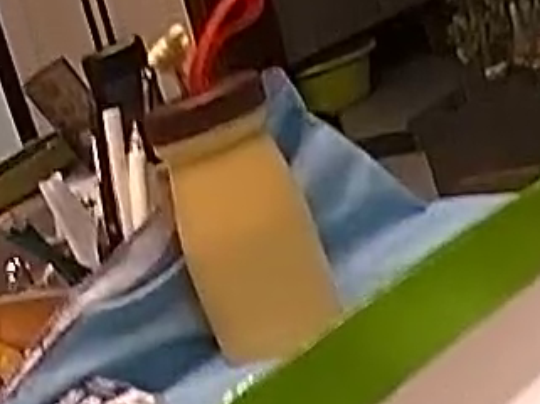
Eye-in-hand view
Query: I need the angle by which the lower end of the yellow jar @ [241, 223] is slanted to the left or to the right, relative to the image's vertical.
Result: right by 18 degrees
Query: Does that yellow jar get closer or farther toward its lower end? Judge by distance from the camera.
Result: farther
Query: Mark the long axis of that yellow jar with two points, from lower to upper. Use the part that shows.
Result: [285, 356] and [200, 90]
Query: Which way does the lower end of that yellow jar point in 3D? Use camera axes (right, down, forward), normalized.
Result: x=0.32, y=0.93, z=0.17
